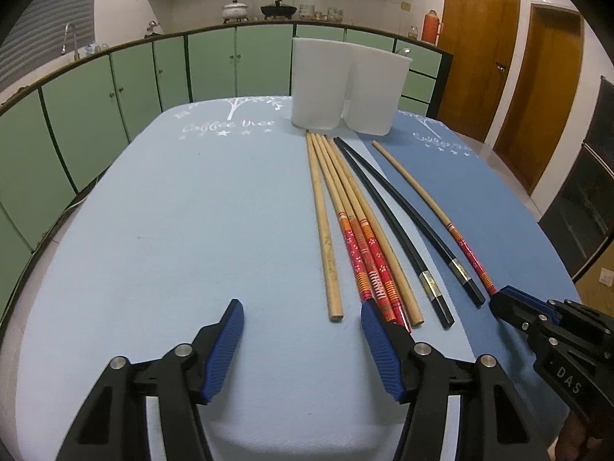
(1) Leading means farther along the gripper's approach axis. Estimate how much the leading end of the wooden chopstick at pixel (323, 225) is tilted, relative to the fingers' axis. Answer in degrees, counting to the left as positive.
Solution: 3
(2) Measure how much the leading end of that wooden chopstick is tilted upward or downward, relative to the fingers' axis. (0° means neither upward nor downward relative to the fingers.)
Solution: Up by 33°
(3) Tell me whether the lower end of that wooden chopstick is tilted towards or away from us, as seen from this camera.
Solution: Towards
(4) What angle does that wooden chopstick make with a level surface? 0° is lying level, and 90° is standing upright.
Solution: 1°
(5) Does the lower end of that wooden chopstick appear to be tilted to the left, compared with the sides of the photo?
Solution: No
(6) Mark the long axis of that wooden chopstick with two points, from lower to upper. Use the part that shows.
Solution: (336, 321) and (307, 131)
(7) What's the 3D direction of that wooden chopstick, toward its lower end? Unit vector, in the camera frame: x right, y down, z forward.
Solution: x=0.06, y=0.72, z=-0.69
